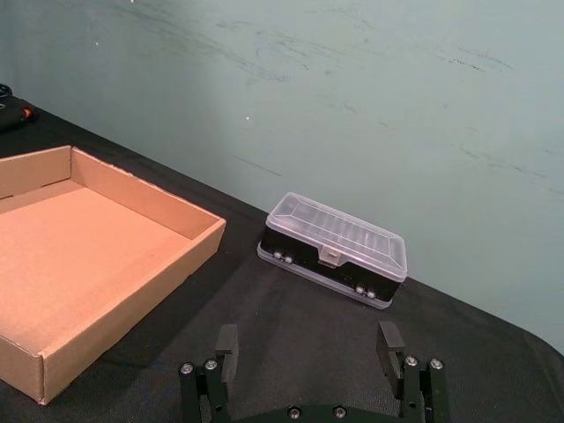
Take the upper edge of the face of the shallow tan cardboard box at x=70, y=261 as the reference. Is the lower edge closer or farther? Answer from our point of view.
closer

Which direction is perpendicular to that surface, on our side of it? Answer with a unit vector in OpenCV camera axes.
(0.32, -0.85, -0.42)

